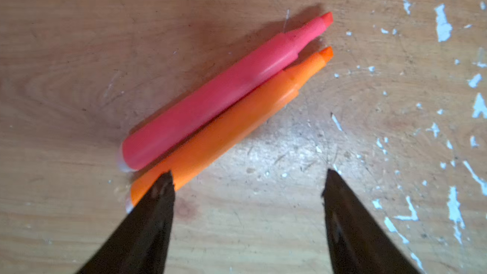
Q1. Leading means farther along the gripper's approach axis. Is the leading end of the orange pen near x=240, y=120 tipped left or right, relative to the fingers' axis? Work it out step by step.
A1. Ends: right x=333, y=50; left x=131, y=202
Axis, left to right (right, down, forward): (0.82, -0.55, -0.15)
Fingers: (-0.01, -0.72, 0.69)
Result: right

